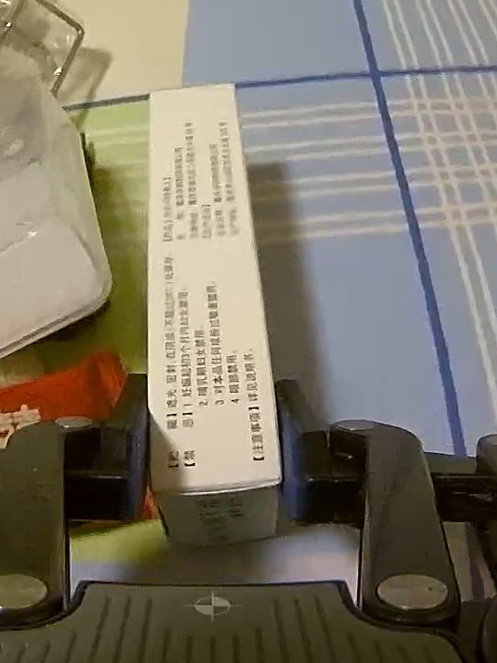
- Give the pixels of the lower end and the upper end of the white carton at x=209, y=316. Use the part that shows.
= x=224, y=543 and x=194, y=87
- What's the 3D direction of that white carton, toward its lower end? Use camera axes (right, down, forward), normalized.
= [0.09, 0.84, -0.53]
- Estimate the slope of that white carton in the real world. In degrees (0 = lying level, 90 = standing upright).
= 3°.
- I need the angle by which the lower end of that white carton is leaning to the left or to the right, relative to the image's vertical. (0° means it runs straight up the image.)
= 4° right.
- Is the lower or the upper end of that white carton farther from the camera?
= Upper.
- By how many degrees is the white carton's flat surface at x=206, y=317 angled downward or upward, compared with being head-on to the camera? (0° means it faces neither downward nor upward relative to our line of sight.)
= 34° up.
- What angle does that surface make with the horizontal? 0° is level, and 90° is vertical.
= 4°.
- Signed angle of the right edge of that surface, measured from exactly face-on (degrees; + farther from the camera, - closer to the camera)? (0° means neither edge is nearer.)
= -6
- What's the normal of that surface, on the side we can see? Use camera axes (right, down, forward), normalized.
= [-0.05, -0.53, -0.84]
